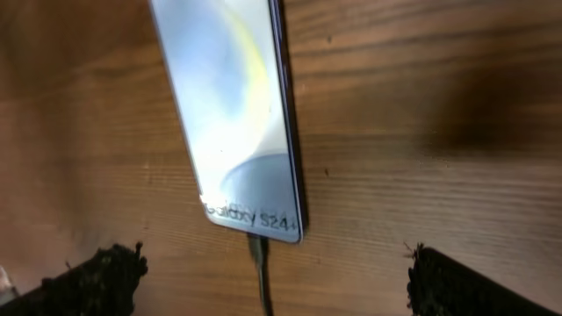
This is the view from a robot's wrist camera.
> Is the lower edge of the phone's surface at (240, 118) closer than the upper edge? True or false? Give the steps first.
Normal (right, down, forward): x=-0.46, y=0.37, z=-0.80
Result: False.
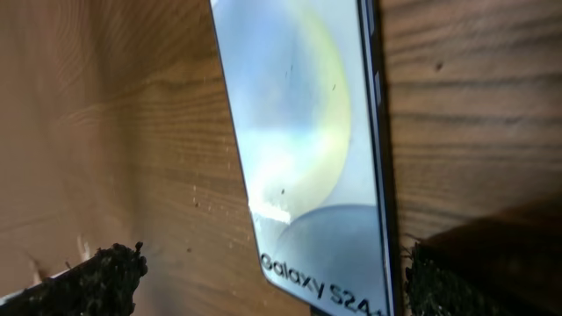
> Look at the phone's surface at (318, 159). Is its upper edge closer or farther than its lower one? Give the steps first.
Normal (right, down, forward): x=-0.69, y=0.26, z=-0.68
Result: Closer.
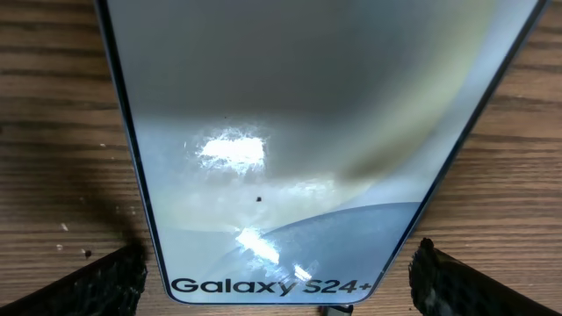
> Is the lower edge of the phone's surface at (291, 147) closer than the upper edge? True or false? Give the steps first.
Normal (right, down, forward): x=0.08, y=0.60, z=-0.80
Result: False.
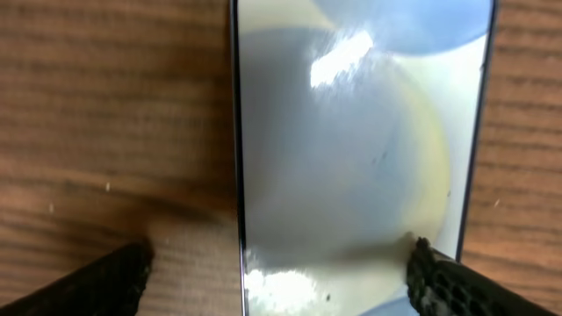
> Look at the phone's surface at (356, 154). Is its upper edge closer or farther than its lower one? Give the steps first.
Normal (right, down, forward): x=0.05, y=0.23, z=-0.97
Result: Closer.
